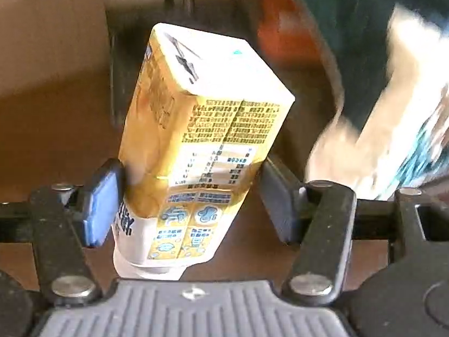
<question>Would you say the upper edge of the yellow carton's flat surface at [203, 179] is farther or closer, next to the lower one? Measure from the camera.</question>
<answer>Closer.</answer>
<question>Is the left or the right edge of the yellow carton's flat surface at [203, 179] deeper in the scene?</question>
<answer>The right edge.</answer>
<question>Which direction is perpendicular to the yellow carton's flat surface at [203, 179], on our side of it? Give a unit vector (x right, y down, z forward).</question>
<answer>x=0.31, y=0.67, z=-0.67</answer>
